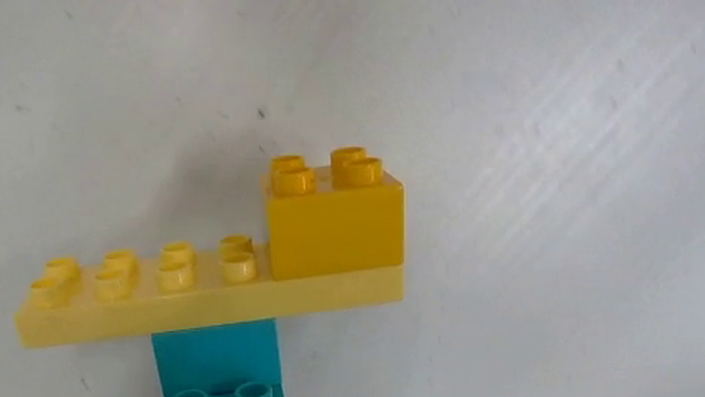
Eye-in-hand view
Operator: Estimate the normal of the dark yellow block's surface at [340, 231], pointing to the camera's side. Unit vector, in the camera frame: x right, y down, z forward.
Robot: (0.20, 0.21, -0.96)
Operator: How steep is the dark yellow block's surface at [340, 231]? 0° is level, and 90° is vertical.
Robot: 6 degrees
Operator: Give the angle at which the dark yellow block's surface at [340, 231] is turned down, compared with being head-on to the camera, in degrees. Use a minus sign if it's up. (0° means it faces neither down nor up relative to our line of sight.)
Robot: 15
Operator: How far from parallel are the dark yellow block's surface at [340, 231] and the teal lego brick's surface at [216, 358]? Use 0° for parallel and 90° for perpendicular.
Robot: 11 degrees
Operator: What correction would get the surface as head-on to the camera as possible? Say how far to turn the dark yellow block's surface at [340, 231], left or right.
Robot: turn it left by 11 degrees
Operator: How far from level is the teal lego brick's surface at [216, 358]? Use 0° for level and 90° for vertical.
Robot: 6 degrees
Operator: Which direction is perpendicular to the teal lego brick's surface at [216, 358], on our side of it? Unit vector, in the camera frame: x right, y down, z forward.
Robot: (0.22, 0.02, -0.98)
